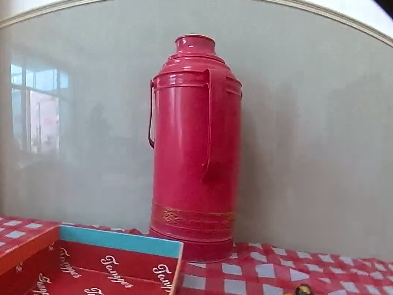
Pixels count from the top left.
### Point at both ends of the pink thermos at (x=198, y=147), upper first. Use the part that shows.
(x=191, y=34) and (x=191, y=261)

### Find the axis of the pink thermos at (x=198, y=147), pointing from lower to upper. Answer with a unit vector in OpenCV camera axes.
(0.03, -1.00, -0.03)

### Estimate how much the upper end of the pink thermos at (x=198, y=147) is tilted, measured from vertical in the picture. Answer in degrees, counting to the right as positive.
0

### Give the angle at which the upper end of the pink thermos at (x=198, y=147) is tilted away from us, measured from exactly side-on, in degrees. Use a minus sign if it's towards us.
-2

